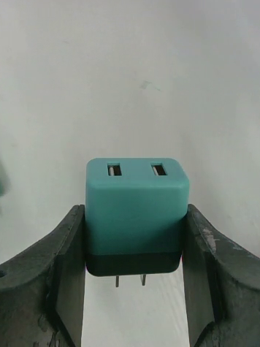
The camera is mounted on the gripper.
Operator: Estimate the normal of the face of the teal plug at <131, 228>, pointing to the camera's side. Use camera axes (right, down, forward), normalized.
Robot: (0.09, 0.37, -0.92)
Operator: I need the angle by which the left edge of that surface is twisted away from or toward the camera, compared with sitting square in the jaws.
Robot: Toward by 7°.
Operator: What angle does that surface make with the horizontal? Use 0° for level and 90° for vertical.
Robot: 37°.
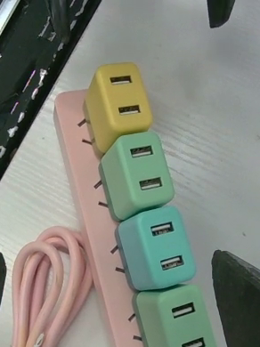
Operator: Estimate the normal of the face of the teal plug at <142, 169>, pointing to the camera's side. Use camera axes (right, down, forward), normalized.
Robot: (0.28, -0.29, -0.91)
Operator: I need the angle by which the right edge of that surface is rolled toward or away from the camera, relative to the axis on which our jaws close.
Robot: Away by 13°.
